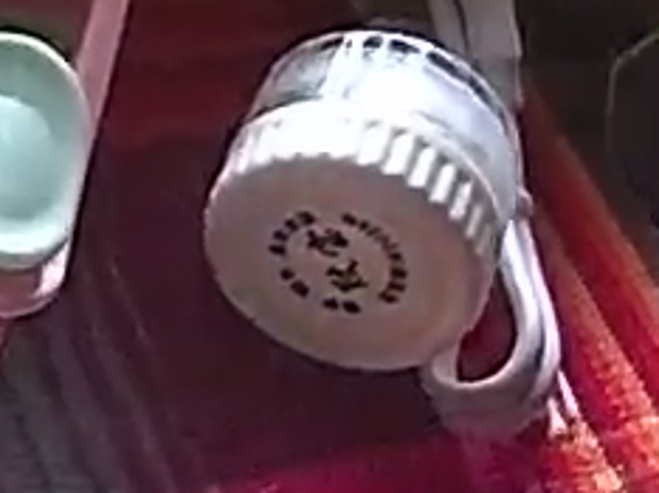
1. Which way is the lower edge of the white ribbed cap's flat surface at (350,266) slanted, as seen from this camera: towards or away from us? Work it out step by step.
Normal (right, down, forward): [-0.25, 0.63, -0.73]
Result: Away from us
